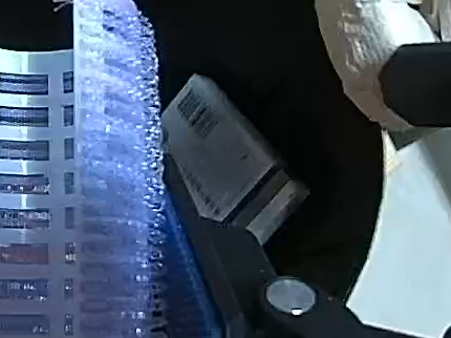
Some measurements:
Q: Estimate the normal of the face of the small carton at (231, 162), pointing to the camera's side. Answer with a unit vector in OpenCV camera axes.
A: x=-0.47, y=-0.19, z=-0.86
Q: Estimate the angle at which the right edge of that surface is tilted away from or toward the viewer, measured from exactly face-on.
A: 28° toward the viewer.
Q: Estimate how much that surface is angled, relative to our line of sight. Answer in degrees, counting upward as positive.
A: 13
